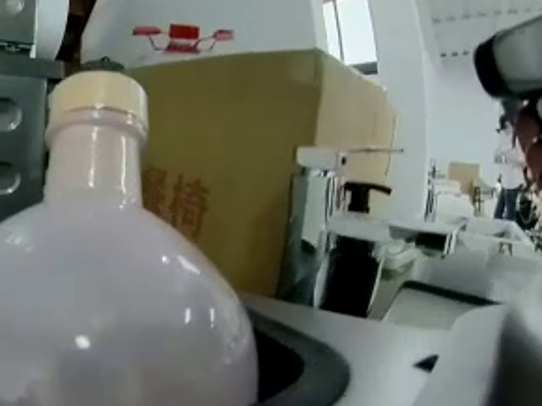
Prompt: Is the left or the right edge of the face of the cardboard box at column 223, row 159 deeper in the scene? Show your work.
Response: Normal (right, down, forward): x=-0.43, y=0.10, z=-0.90
Result: left

